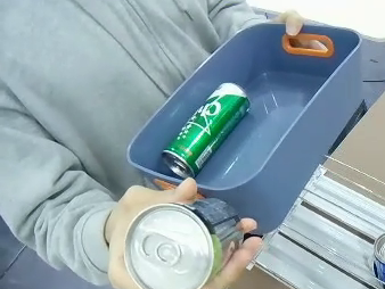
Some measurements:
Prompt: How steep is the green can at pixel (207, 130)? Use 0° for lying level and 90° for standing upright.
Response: 4 deg.

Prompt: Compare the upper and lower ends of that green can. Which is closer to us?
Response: The lower end.

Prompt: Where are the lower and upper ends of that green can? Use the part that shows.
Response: (172, 170) and (243, 90)

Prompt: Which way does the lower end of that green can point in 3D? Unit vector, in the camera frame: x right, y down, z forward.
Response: x=-0.62, y=0.70, z=-0.34

